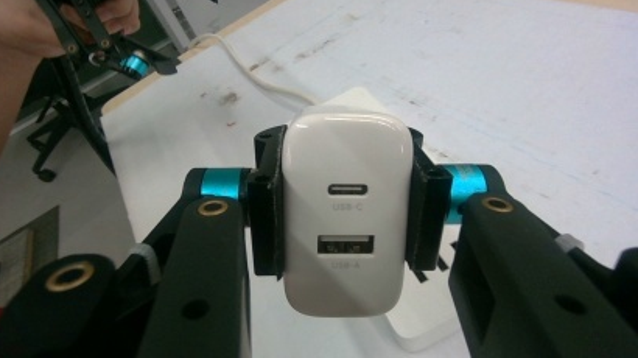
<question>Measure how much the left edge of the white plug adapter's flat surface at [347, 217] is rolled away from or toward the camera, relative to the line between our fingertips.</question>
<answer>2 deg away</answer>
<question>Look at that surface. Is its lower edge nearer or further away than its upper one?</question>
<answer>further away</answer>
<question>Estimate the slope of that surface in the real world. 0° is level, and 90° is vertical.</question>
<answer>55 deg</answer>
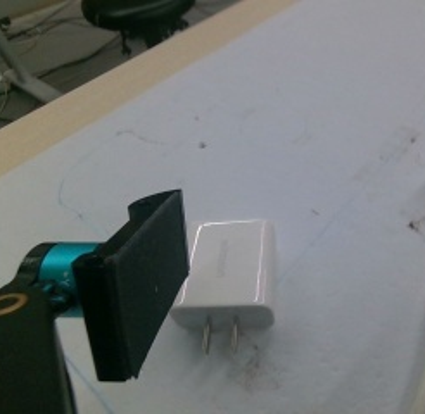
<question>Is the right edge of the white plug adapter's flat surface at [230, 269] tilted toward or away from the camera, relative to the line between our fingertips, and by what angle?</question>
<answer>2 deg toward</answer>
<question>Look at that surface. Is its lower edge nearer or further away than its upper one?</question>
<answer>nearer</answer>
